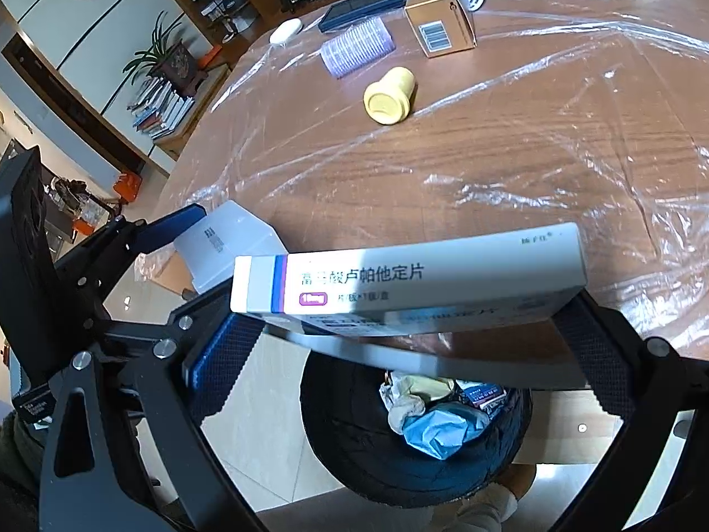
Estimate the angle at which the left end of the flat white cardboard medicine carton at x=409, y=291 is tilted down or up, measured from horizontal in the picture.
3 degrees down.
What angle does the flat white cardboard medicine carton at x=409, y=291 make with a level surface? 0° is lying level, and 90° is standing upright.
16 degrees.
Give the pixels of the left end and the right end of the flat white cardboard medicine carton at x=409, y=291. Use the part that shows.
x=231, y=289 and x=587, y=273
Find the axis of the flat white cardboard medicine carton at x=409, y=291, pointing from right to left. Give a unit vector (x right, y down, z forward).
(-0.97, 0.03, 0.24)
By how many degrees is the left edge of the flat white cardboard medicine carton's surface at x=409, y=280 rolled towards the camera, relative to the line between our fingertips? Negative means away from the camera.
-9
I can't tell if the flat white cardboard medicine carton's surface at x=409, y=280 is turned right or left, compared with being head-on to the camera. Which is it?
Left.
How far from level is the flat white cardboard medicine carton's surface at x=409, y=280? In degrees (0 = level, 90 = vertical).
15 degrees.
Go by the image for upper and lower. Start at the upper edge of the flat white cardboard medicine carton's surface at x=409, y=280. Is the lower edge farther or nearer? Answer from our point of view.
Nearer.
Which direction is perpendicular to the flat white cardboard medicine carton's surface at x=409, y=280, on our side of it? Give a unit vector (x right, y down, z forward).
(-0.31, -0.19, -0.93)
